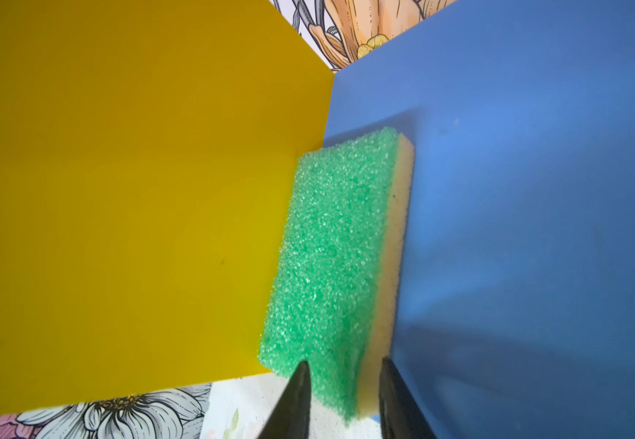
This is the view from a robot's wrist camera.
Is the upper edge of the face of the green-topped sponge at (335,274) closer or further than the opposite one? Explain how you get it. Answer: Normal (right, down, forward): [-0.72, -0.28, -0.64]
Result: further
